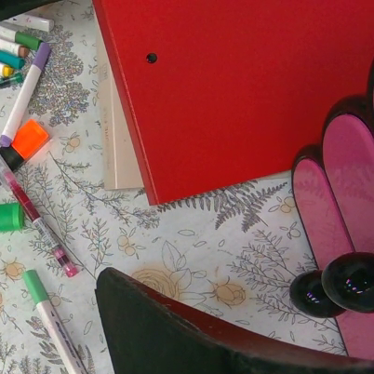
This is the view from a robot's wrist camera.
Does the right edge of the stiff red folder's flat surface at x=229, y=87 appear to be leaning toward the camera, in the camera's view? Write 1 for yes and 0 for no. 0
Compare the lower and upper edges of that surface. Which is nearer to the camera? Lower
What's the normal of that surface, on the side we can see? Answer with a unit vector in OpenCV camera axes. x=0.33, y=-0.08, z=-0.94
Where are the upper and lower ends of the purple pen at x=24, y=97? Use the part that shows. x=47, y=43 and x=3, y=146
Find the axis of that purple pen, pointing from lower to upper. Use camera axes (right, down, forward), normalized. x=0.19, y=-0.86, z=0.47
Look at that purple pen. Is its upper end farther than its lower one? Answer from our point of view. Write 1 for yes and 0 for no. 1
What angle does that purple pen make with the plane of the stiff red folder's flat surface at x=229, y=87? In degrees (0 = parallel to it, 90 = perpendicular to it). 18 deg
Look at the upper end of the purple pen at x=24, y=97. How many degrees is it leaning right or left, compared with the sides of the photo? Right by 23 deg
